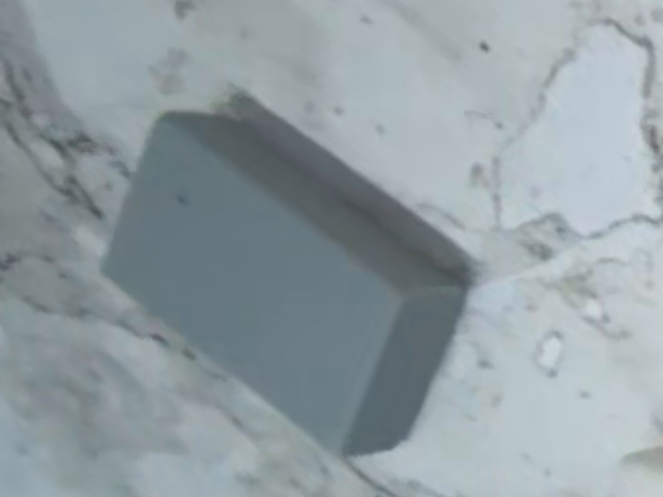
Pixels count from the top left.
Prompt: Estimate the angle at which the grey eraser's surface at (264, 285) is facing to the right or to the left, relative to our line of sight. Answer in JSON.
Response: {"direction": "left", "degrees": 51}

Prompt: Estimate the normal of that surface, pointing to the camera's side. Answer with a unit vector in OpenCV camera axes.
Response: x=-0.76, y=0.03, z=-0.65

